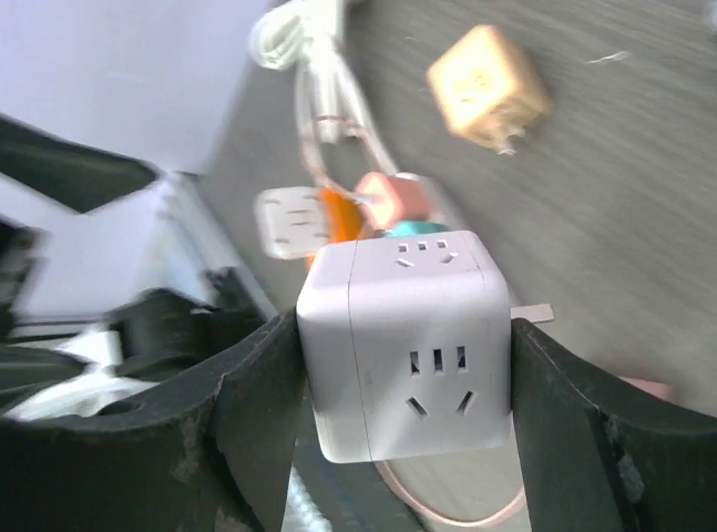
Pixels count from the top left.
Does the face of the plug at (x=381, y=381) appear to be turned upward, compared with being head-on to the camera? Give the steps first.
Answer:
Normal (right, down, forward): [-0.11, 0.28, -0.96]
Result: no
